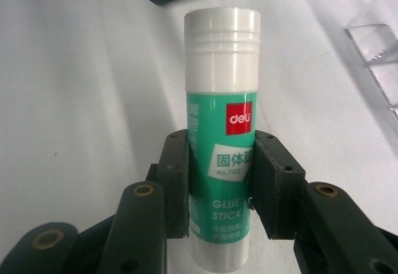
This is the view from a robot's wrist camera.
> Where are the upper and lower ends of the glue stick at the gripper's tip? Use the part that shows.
(220, 8) and (218, 272)
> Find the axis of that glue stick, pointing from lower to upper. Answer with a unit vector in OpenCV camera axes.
[-0.01, -0.98, -0.20]
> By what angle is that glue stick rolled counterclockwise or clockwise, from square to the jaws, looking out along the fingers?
CCW by 1 degree.
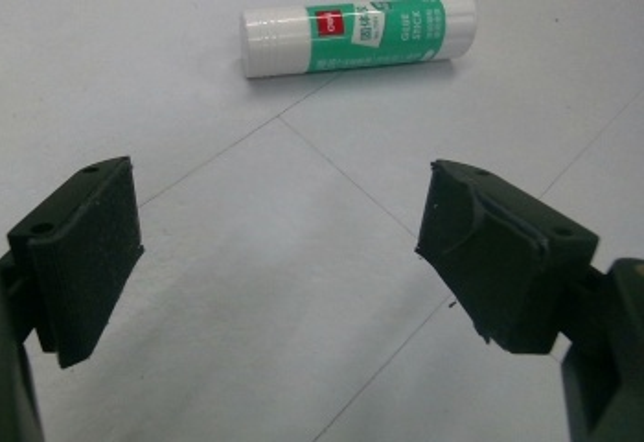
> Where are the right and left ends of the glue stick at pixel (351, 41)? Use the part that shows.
(474, 37) and (242, 45)
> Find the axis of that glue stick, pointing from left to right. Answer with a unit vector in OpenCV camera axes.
[0.97, -0.07, 0.23]
